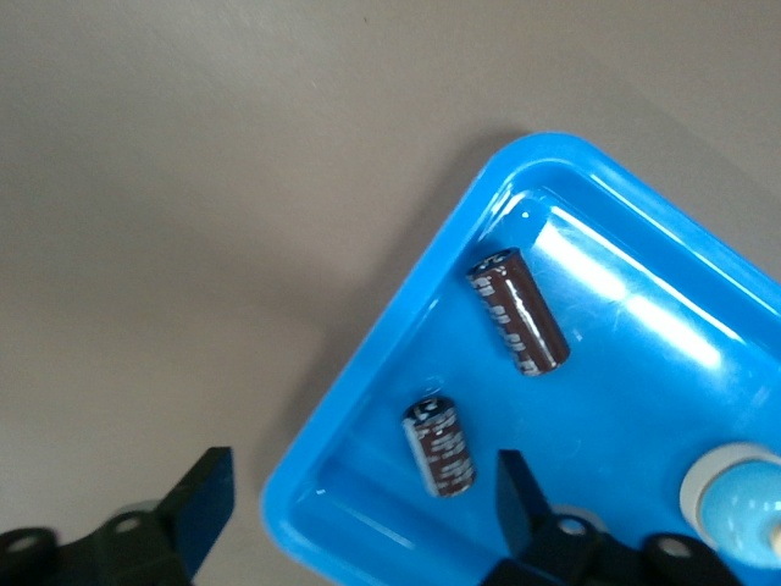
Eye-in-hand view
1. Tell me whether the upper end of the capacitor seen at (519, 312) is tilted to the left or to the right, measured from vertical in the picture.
Left
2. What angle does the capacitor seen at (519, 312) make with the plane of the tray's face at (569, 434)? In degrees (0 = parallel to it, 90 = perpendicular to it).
4°
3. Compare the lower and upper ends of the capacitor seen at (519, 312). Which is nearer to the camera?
Upper
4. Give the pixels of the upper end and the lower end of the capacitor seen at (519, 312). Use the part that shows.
(488, 257) and (552, 370)
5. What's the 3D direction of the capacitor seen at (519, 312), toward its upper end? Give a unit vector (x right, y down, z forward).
[-0.51, -0.85, -0.10]
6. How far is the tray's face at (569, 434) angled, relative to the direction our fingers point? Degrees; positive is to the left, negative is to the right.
1
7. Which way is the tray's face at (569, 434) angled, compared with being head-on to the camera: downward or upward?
Down
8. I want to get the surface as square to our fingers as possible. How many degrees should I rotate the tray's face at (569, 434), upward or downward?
Turn it up by 8°
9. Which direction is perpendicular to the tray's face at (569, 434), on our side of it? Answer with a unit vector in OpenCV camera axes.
[-0.03, 0.21, -0.98]
